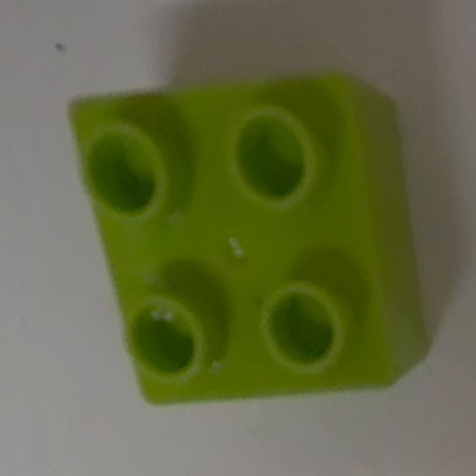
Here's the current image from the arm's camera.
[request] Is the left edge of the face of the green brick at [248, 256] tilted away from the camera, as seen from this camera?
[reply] Yep
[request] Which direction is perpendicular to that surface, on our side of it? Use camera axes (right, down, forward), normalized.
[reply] [-0.40, 0.00, -0.92]
